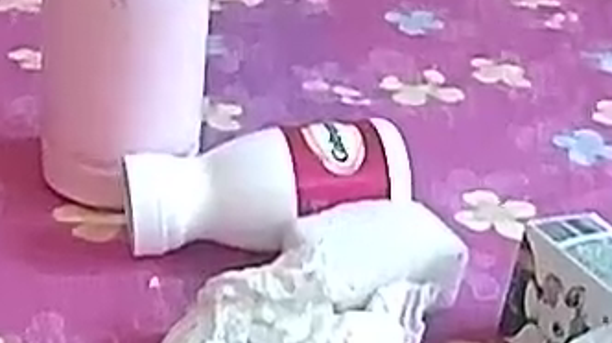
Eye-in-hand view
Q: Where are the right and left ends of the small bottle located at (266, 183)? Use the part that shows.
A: (406, 147) and (126, 219)
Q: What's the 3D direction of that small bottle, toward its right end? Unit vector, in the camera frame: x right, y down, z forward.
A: [0.96, -0.25, 0.12]
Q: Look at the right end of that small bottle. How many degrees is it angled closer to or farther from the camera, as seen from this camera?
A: farther by 5°
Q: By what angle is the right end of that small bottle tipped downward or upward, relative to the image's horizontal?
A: up by 14°
